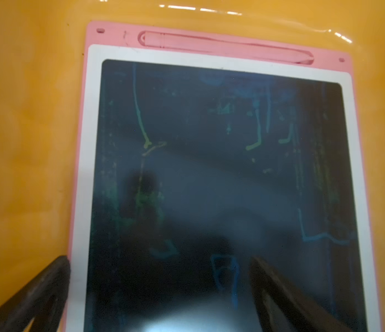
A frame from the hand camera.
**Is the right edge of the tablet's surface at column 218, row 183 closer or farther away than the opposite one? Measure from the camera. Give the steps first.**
Normal (right, down, forward): x=0.28, y=-0.07, z=-0.96
Result: farther away

